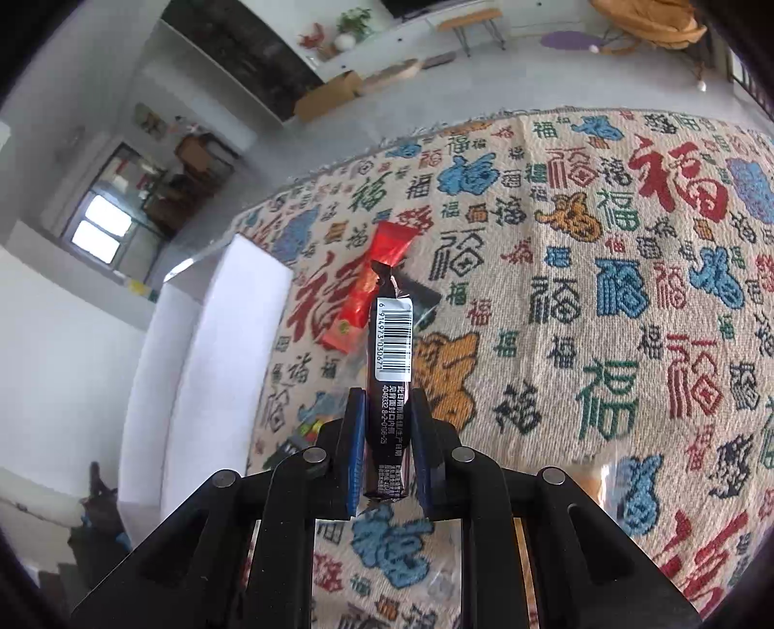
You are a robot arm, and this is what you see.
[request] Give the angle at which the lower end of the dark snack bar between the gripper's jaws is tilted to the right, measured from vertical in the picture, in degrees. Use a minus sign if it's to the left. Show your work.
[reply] Ends: lower (385, 500); upper (391, 261)
Result: -1
